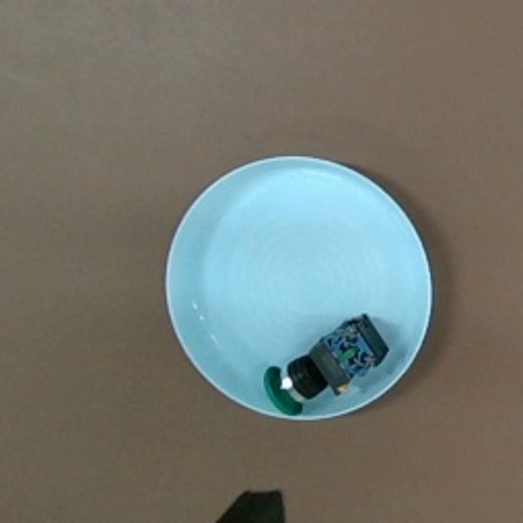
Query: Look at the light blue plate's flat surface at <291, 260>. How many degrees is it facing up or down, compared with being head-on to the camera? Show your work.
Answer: Normal (right, down, forward): (-0.39, 0.16, -0.90)
Result: 10 deg down
